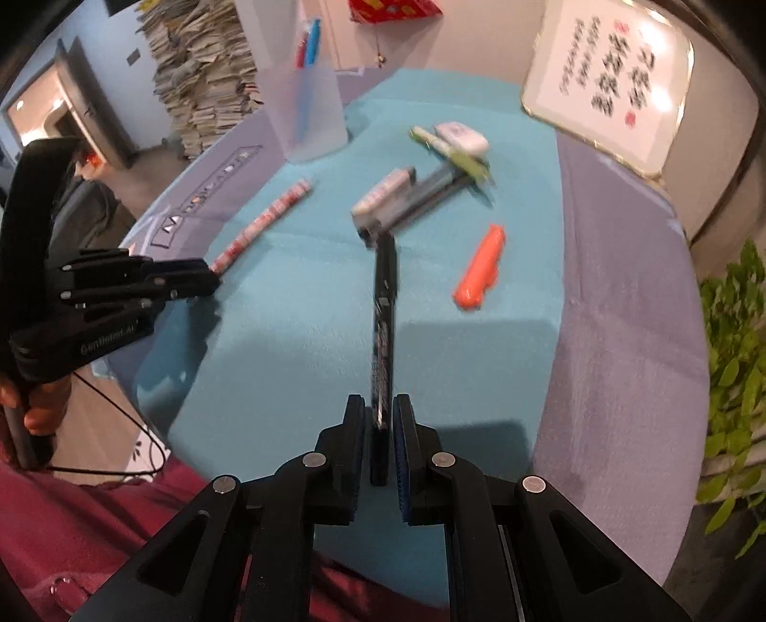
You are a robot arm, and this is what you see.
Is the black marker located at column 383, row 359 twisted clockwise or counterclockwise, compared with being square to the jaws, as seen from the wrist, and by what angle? 3° clockwise
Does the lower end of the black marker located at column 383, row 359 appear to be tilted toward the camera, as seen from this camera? yes
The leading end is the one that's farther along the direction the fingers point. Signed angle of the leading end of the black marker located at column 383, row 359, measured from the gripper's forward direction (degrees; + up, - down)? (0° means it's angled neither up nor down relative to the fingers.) 51
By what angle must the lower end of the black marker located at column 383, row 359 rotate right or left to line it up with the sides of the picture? turn it 2° right
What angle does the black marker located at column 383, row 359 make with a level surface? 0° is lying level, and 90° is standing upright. 2°
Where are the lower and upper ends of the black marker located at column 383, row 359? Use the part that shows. column 378, row 486 and column 387, row 233
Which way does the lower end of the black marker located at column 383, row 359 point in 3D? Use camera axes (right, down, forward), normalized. (-0.03, 0.89, -0.46)
